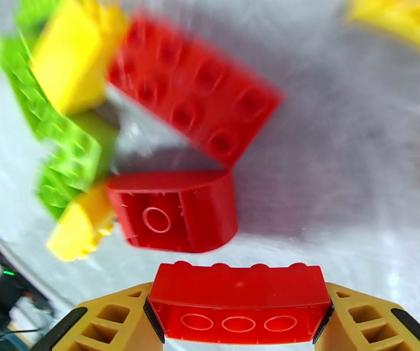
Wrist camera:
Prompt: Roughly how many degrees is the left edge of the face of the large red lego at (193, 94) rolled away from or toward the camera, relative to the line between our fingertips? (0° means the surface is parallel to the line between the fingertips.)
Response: away by 6°

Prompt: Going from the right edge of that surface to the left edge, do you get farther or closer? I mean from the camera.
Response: farther

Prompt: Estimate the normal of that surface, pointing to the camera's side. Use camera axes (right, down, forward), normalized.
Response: (-0.22, 0.37, -0.90)

